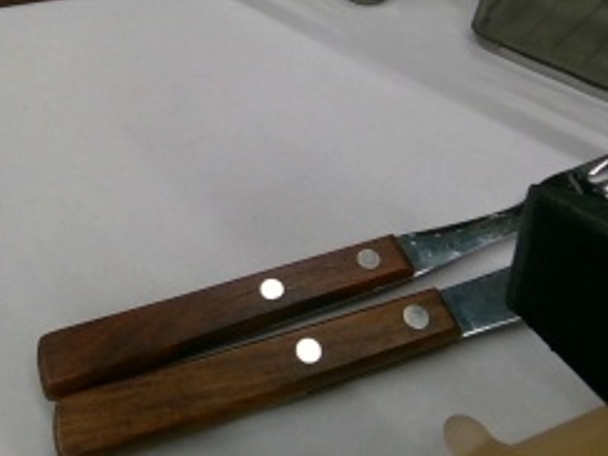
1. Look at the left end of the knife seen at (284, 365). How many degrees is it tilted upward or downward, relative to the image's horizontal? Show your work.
Ends: left (55, 434); right (520, 293)
Result: down by 17 degrees
